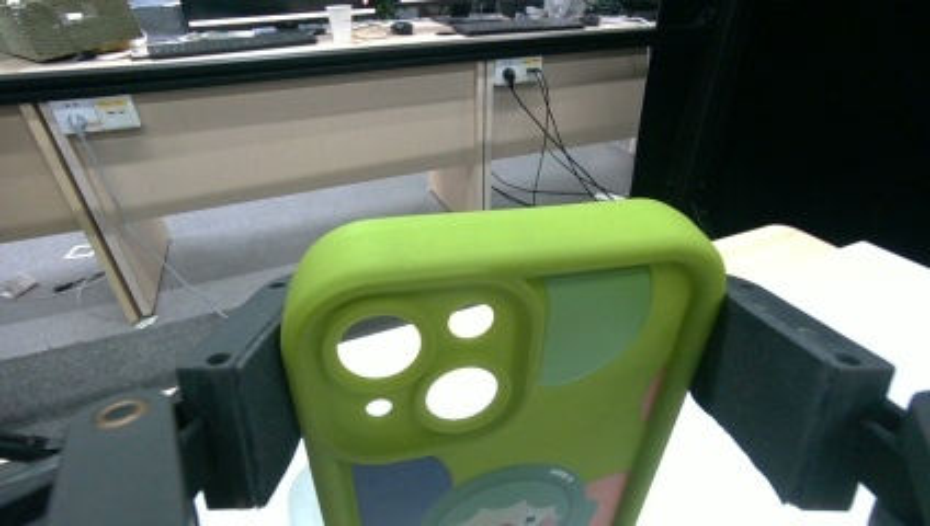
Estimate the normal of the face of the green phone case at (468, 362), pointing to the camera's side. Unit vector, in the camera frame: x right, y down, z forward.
[0.18, 0.47, -0.87]
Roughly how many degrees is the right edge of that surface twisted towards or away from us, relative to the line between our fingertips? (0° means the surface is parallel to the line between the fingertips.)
10 degrees away from us
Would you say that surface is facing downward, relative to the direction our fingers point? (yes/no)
yes
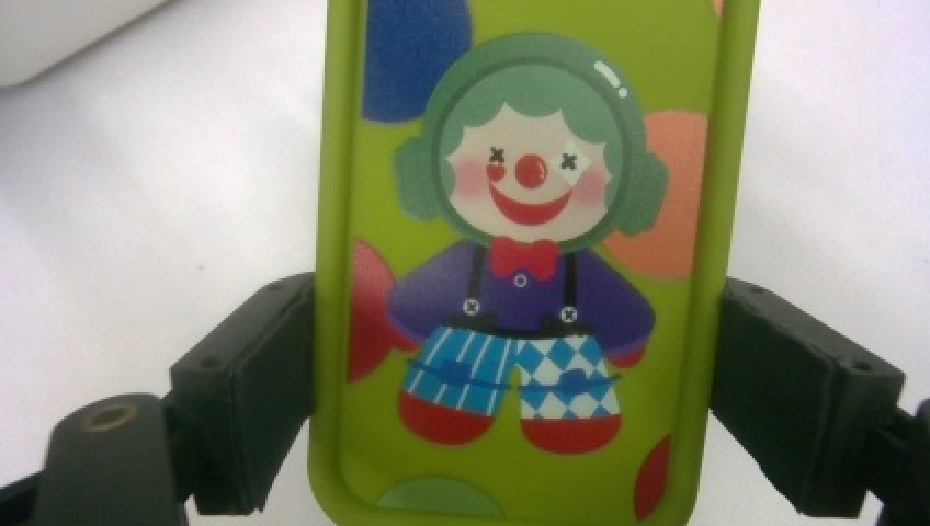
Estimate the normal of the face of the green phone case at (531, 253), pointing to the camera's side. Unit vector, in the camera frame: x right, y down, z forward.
[-0.04, 0.09, -0.99]
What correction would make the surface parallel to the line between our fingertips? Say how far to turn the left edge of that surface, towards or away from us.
turn it 3 degrees towards us
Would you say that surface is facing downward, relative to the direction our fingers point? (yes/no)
no
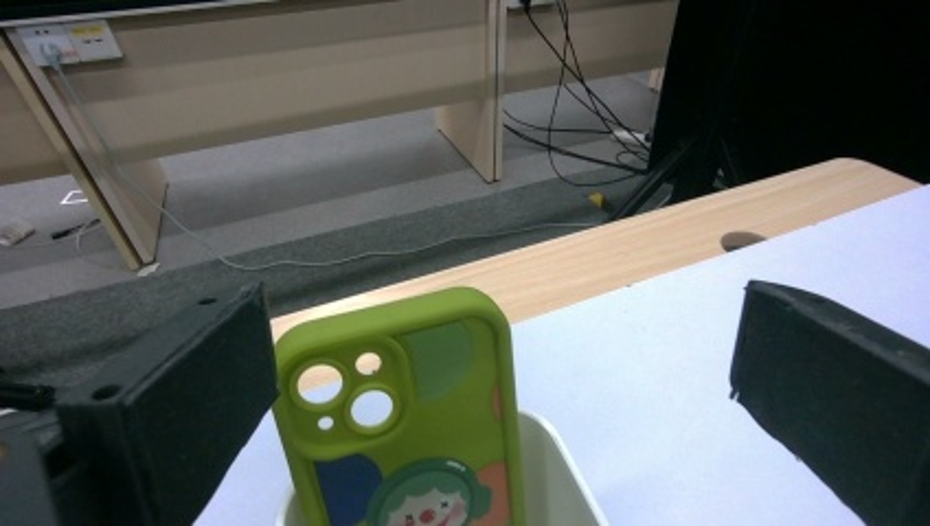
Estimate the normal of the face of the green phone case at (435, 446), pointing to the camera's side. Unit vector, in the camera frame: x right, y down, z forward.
[0.33, 0.30, -0.90]
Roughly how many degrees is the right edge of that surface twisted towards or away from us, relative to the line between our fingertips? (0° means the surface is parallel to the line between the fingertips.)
19 degrees away from us
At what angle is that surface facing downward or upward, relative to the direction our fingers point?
1 degree downward
